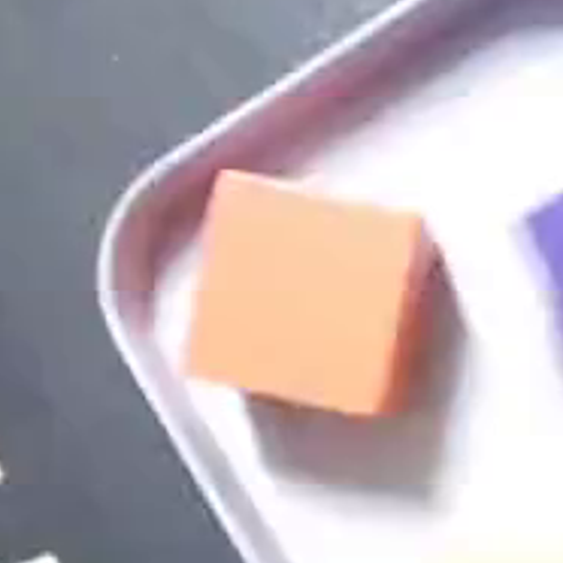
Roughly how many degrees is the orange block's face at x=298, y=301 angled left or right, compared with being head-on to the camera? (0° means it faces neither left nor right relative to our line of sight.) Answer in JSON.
{"direction": "left", "degrees": 12}
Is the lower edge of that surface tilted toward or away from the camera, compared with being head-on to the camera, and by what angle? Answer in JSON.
{"direction": "toward", "degrees": 5}
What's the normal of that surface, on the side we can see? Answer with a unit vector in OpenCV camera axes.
(-0.23, -0.11, -0.97)
